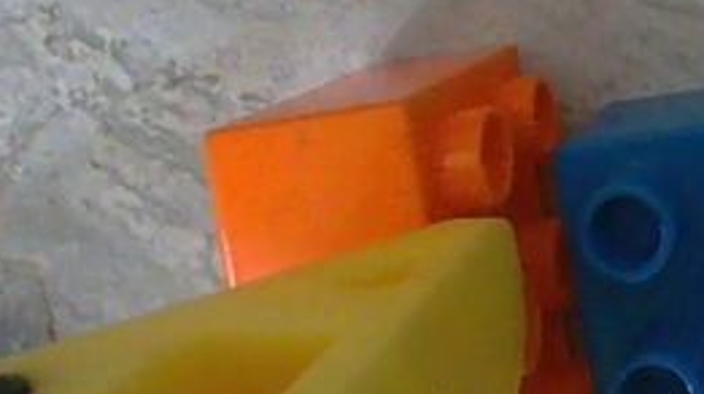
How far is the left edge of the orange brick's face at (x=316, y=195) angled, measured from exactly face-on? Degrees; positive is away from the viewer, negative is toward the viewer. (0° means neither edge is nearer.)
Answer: 28
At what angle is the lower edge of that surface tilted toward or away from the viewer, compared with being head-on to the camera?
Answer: Away by 15 deg
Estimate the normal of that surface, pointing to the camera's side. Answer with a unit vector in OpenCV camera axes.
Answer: x=-0.43, y=0.24, z=-0.87
